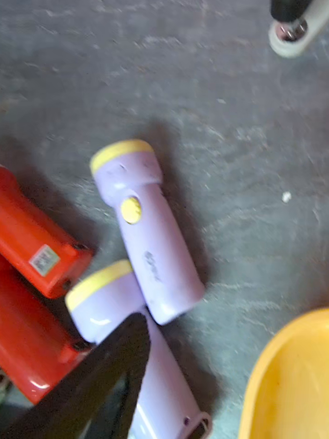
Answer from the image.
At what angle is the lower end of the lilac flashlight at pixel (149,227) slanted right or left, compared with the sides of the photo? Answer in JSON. {"direction": "right", "degrees": 20}
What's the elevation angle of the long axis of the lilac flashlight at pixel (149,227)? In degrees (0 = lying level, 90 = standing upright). 3°.
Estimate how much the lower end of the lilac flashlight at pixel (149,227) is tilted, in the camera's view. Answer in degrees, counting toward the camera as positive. 14
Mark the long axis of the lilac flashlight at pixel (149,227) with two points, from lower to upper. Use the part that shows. (181,314) and (118,141)
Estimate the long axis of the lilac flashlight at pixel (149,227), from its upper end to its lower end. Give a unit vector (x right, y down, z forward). [0.37, 0.90, -0.24]
